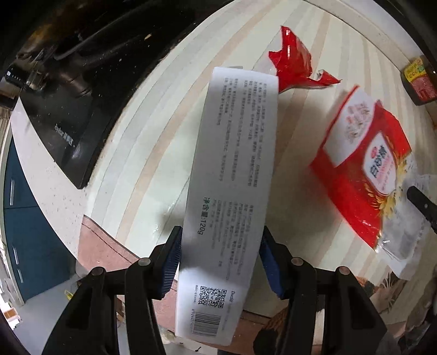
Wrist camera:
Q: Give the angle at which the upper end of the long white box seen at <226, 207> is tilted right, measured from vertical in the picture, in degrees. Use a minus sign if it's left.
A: 9
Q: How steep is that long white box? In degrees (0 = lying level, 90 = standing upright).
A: 2 deg
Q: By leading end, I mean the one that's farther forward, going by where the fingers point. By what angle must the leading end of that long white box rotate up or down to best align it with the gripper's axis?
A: Turn it 73 deg down
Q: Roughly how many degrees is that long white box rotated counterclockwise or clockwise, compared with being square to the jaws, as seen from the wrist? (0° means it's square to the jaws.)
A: 9 deg clockwise
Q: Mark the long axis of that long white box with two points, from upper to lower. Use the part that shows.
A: <246, 69> and <201, 343>
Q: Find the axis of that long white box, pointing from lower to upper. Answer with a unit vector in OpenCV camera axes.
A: [0.16, -0.98, 0.08]
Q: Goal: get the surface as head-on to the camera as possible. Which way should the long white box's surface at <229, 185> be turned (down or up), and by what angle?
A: Turn it 2 deg down
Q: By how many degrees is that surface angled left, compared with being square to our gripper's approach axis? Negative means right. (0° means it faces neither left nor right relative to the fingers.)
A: 6
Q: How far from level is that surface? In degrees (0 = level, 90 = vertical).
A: 3 deg
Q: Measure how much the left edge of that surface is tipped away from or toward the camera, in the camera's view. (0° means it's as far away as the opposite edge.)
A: 1 deg away
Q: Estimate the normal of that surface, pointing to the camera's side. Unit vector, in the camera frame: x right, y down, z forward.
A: [-0.09, -0.08, -0.99]
